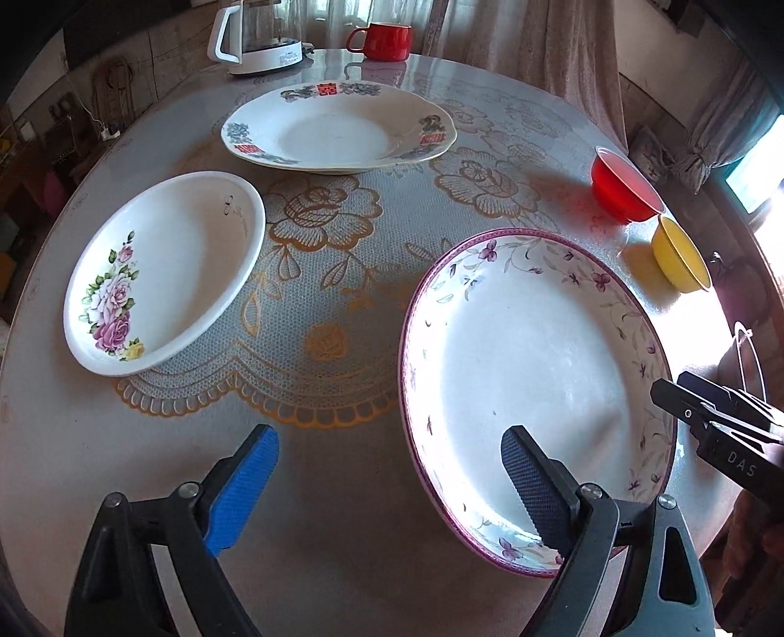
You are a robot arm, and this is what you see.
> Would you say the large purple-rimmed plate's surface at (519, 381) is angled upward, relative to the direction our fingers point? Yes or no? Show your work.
Normal (right, down, forward): [0.18, -0.44, -0.88]
Fingers: [-0.02, -0.19, 0.98]
Result: yes
